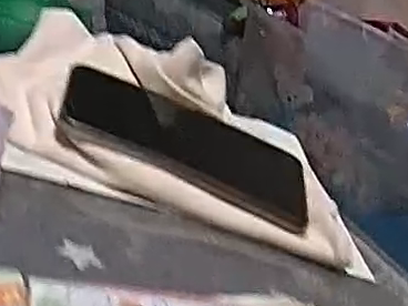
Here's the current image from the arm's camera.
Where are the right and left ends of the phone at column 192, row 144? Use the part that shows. column 315, row 206 and column 65, row 90
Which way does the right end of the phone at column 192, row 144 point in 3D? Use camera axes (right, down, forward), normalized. [0.91, 0.37, 0.16]
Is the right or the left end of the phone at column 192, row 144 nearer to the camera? left
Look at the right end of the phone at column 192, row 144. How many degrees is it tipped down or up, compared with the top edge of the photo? 25° down
